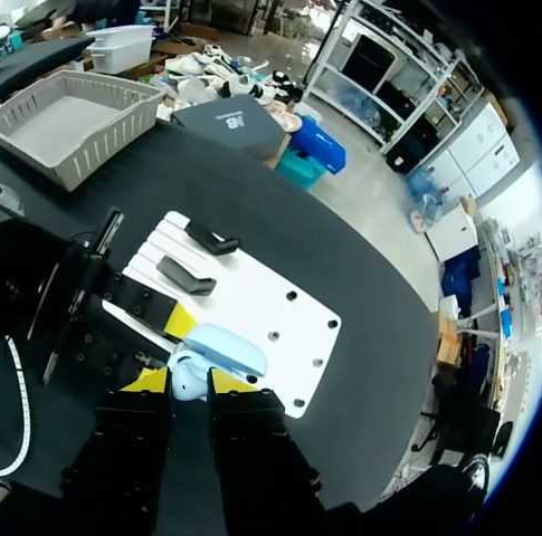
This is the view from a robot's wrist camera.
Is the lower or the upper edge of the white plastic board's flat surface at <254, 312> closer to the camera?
Lower
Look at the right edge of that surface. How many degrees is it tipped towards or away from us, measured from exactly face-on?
22° away
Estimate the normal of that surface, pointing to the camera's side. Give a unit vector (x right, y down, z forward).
(0.42, -0.33, -0.84)
